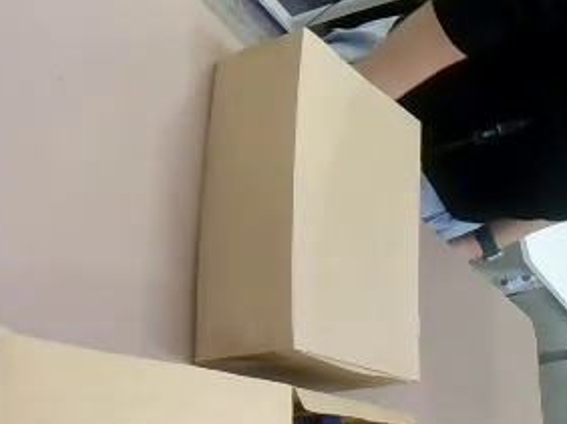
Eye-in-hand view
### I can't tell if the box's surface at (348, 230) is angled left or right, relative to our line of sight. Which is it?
right

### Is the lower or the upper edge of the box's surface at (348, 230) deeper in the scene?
the upper edge

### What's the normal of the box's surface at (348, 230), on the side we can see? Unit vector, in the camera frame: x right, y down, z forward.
x=0.77, y=-0.18, z=-0.61

